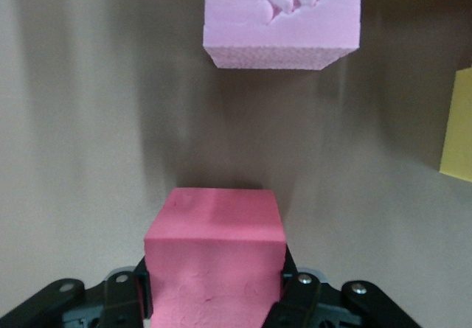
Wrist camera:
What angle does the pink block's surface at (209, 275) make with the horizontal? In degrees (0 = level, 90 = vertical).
6°
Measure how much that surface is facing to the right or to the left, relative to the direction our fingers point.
right by 1°
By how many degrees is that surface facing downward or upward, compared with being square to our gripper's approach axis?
down by 9°
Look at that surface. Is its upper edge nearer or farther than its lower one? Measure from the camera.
nearer
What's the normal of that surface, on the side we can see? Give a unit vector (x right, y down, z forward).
(0.01, 0.28, -0.96)
